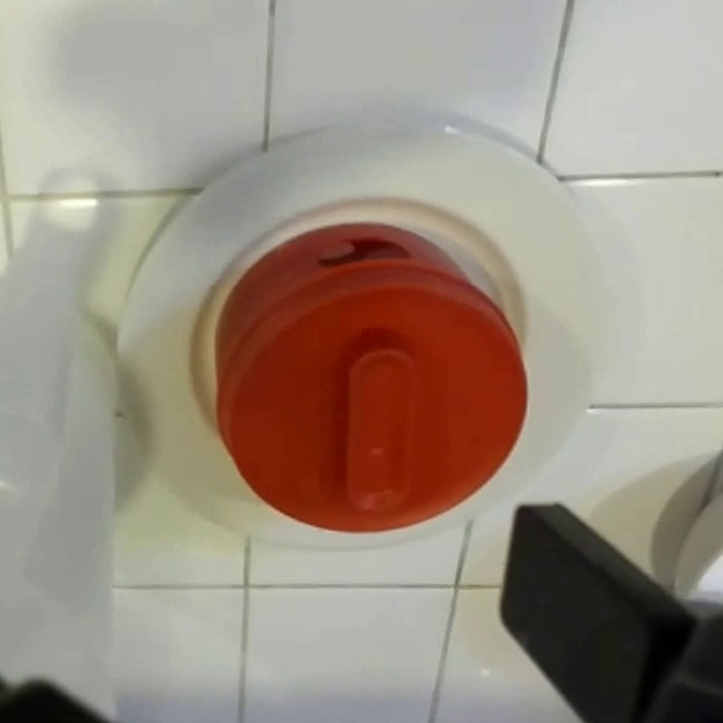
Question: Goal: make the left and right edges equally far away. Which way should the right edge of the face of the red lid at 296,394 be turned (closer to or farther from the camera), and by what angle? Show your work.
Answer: Normal (right, down, forward): (0.18, 0.41, -0.89)
Result: turn it 8° closer to the camera

